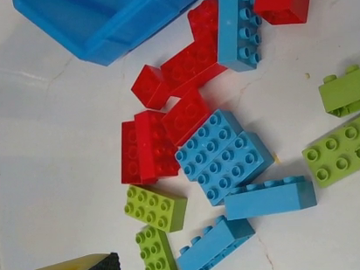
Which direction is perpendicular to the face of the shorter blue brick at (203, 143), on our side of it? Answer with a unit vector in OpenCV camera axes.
[-0.67, -0.07, -0.74]
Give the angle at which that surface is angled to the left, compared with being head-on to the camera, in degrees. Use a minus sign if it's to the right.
38
